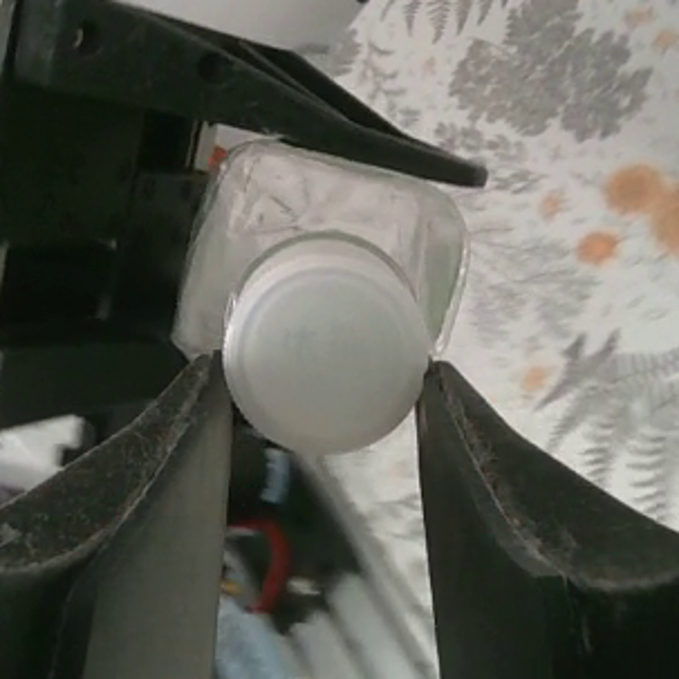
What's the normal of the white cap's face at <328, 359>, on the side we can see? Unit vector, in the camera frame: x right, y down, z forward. x=0.08, y=0.18, z=-0.98
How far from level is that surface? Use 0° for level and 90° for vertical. 55 deg
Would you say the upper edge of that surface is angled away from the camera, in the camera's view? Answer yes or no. No
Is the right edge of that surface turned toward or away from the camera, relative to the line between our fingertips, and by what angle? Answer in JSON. {"direction": "away", "degrees": 5}
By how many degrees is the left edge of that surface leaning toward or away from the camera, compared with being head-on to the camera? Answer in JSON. {"direction": "toward", "degrees": 4}
